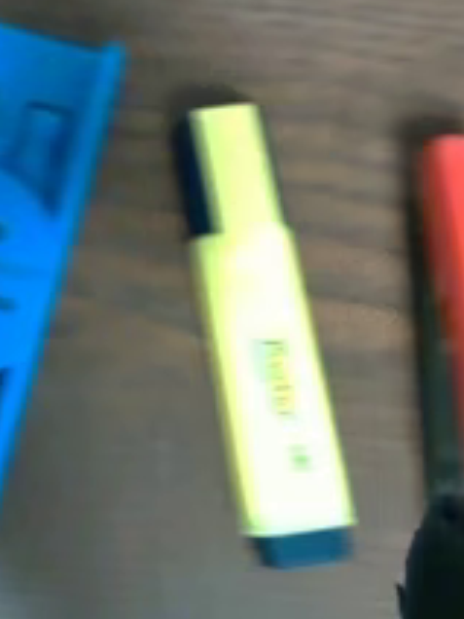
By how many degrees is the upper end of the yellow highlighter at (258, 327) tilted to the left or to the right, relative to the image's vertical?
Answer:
11° to the left
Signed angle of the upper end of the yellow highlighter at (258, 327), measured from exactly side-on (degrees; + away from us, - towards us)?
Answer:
3
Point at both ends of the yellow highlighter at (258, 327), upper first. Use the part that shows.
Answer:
(214, 105) and (305, 565)
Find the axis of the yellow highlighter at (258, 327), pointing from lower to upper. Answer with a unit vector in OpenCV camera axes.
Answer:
(-0.17, -0.98, 0.07)
